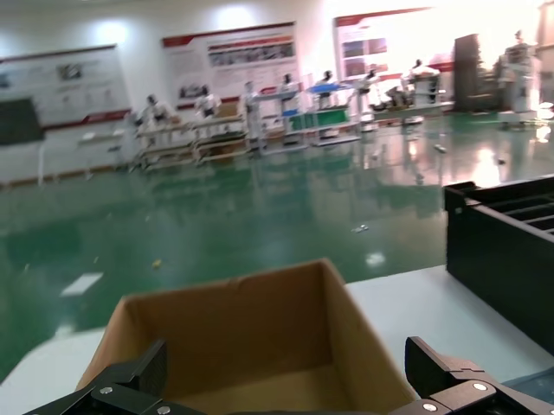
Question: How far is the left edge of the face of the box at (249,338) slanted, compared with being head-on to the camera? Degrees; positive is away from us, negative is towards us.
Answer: -5

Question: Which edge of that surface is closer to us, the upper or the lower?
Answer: Upper.

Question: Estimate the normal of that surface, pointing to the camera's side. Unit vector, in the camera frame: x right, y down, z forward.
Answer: (0.13, 0.28, -0.95)

